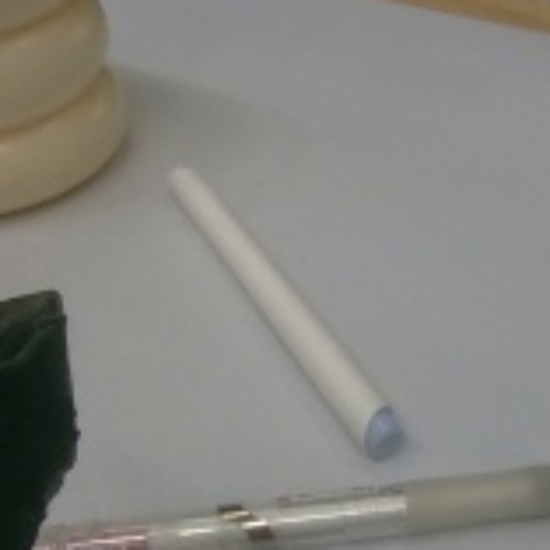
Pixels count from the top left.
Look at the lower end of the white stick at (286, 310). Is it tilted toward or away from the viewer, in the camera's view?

Toward.

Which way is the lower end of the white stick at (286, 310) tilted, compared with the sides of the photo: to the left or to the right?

Right.

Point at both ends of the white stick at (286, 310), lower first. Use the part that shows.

(395, 449) and (175, 170)

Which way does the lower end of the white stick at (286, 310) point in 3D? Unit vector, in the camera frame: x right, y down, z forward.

(0.44, 0.55, -0.71)

